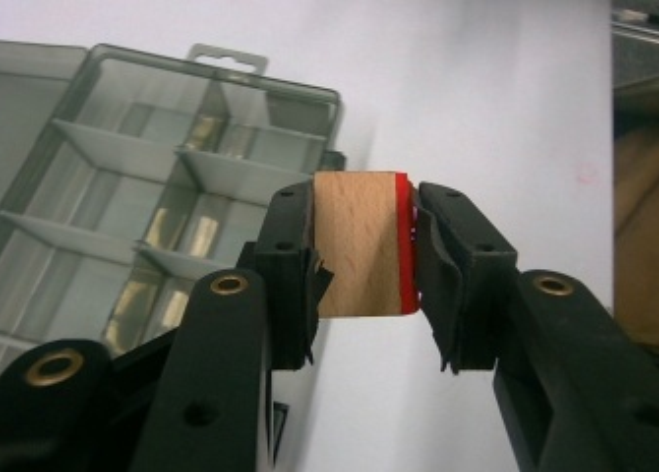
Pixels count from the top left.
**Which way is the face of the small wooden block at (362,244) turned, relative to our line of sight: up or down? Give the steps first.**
Normal (right, down, forward): x=0.02, y=-0.16, z=-0.99
Result: up

